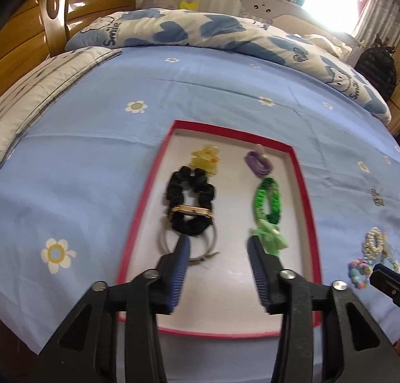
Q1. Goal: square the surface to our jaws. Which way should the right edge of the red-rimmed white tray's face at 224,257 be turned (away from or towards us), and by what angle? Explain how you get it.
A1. Normal (right, down, forward): [0.13, -0.56, -0.81]
Line between the fingertips: [1.00, 0.01, -0.09]
Result: Turn it 12 degrees towards us.

